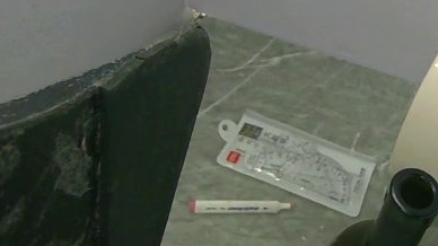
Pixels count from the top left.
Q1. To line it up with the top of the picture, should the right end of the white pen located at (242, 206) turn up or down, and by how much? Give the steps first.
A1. Ends: right (292, 207); left (189, 206)
Result: 0°.

